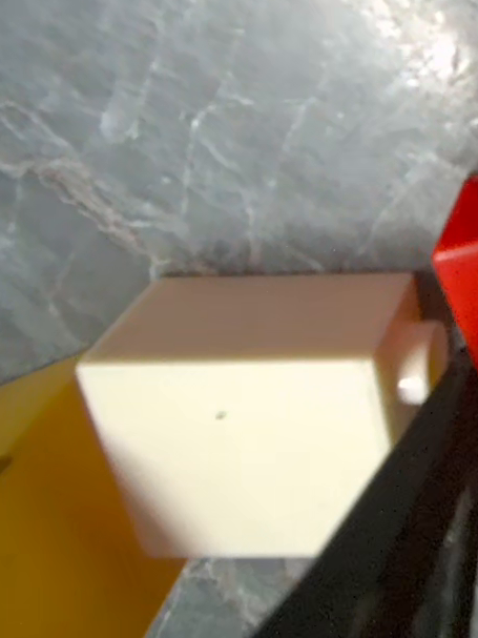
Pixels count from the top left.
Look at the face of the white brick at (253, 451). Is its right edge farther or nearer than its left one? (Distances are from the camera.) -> Nearer
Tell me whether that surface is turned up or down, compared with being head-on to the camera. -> Down
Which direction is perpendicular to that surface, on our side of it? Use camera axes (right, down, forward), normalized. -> (-0.45, 0.61, -0.65)
